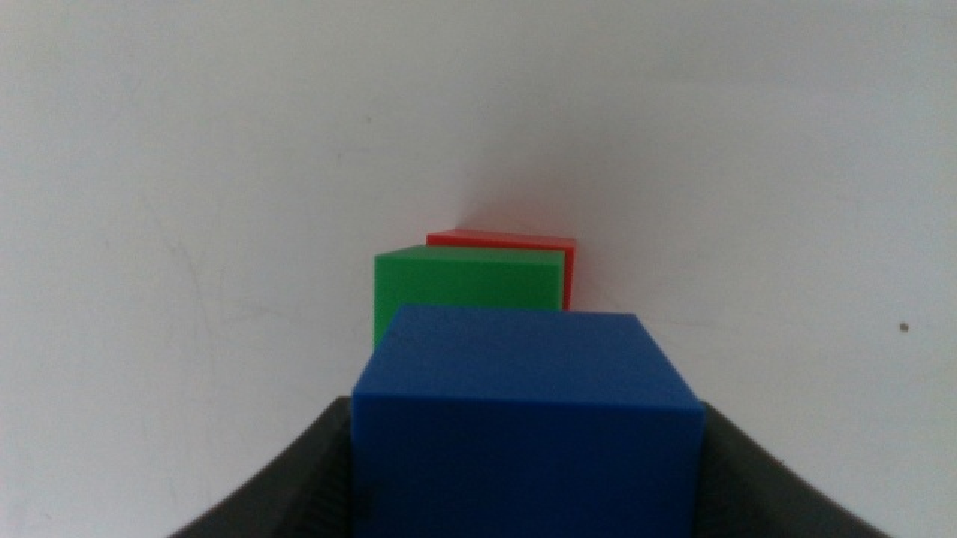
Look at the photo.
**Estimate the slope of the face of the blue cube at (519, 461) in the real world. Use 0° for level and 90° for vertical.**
8 deg.

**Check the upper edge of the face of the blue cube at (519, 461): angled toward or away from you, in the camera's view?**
Toward.

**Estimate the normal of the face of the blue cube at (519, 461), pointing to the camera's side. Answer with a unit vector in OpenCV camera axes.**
x=0.02, y=0.13, z=-0.99

